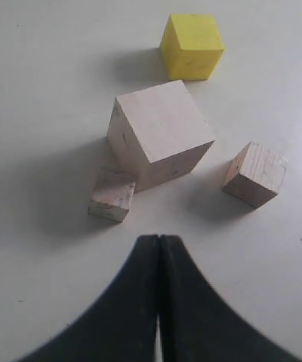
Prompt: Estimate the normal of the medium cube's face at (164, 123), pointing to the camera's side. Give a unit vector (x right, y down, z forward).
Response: x=0.22, y=-0.38, z=-0.90

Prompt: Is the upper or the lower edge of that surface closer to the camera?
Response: The lower edge.

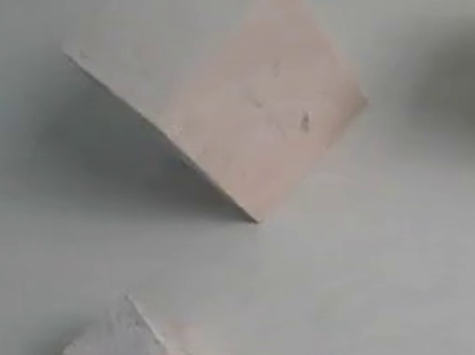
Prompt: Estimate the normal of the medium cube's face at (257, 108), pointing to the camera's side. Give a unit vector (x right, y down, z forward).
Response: x=0.55, y=0.47, z=-0.69

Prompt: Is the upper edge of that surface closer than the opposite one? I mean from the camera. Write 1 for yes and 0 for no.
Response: 1

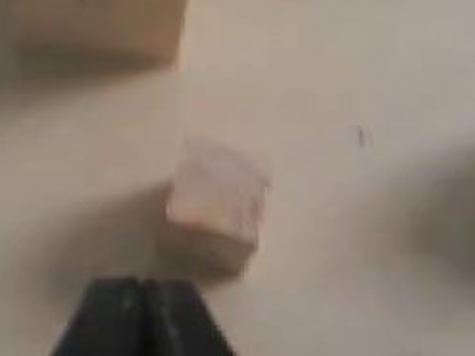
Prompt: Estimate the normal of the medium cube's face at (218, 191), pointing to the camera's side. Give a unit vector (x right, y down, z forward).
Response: x=0.13, y=-0.45, z=-0.88

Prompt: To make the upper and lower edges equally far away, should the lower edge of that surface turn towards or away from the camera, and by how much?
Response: Turn it 26 degrees away from the camera.

